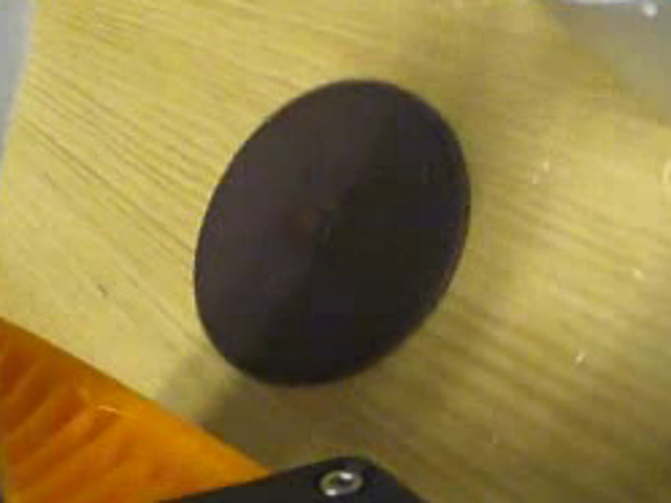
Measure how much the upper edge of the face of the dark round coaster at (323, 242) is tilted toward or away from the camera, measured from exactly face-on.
Away by 7 degrees
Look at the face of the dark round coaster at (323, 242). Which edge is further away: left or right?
Left
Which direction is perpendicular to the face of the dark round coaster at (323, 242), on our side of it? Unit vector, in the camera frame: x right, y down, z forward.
(-0.58, -0.09, -0.81)
